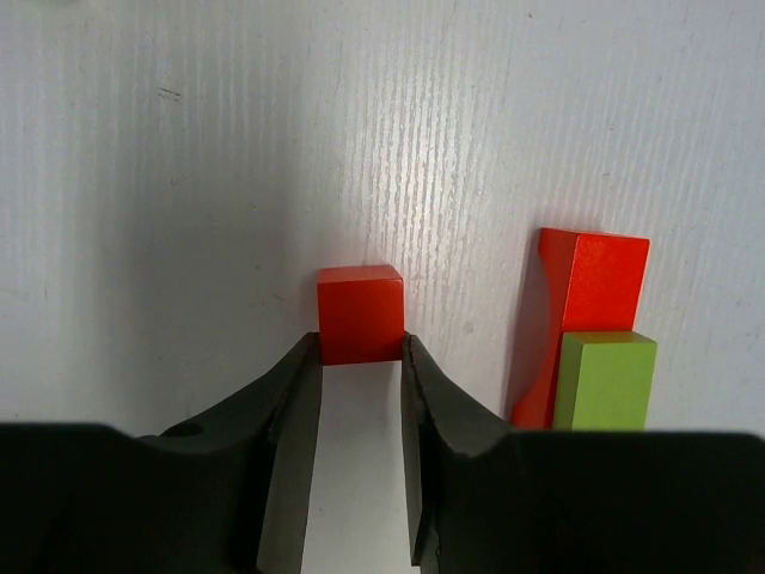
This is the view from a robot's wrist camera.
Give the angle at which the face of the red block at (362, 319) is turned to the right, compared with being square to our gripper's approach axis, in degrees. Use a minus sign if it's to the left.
7
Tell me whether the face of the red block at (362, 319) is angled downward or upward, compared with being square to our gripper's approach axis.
up
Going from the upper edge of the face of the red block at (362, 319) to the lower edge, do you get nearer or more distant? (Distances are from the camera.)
more distant
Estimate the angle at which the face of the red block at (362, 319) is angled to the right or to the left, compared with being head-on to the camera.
right by 4 deg
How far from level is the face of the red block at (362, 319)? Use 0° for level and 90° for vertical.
3 deg
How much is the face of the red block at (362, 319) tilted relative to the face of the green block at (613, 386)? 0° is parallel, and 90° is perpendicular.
3 deg
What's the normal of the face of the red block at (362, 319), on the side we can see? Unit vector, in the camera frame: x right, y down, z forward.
x=0.10, y=0.23, z=-0.97
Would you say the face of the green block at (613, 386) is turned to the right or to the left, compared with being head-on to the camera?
right
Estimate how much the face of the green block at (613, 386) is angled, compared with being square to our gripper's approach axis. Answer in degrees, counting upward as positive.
40
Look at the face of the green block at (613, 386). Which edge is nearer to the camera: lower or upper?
upper
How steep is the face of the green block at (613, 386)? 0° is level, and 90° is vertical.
2 deg
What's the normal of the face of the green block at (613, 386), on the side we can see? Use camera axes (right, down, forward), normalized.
x=0.10, y=0.17, z=-0.98
